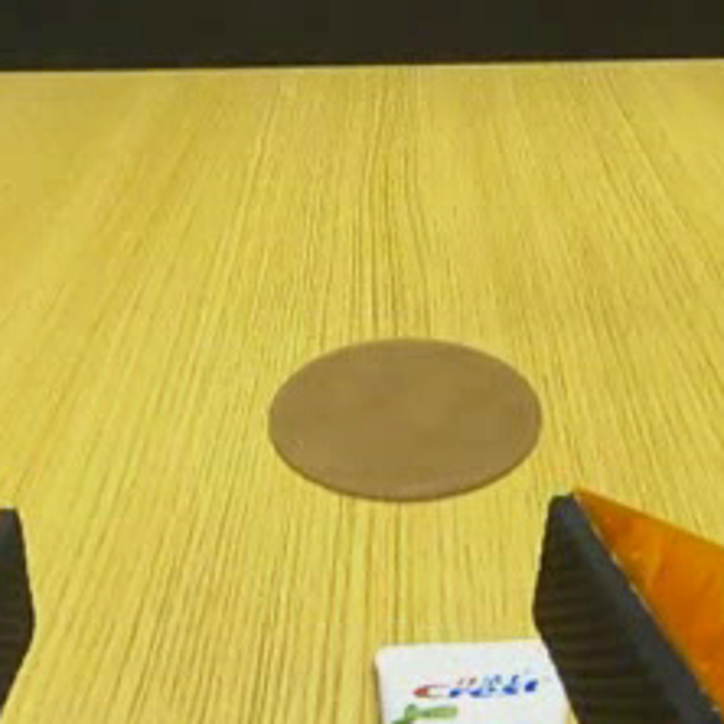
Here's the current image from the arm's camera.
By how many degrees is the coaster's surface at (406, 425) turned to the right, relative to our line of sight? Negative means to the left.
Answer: 0
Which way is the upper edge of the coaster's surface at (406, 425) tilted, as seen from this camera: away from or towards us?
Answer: away from us
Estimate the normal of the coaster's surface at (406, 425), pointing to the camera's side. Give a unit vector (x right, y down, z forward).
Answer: (-0.02, -0.80, -0.60)
